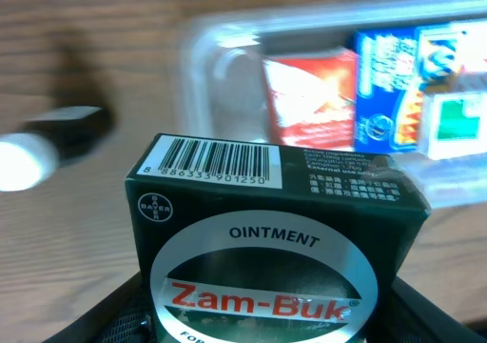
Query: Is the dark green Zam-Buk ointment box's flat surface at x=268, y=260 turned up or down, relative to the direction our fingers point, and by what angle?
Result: 1 deg down
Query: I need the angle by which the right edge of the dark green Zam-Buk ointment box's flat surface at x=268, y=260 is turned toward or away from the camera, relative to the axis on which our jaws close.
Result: 2 deg toward
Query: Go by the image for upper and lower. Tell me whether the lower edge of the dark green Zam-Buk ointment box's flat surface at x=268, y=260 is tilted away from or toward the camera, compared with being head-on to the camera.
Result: away
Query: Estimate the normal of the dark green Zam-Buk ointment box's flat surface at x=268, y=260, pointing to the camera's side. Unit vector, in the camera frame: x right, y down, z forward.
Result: (-0.07, 0.45, -0.89)
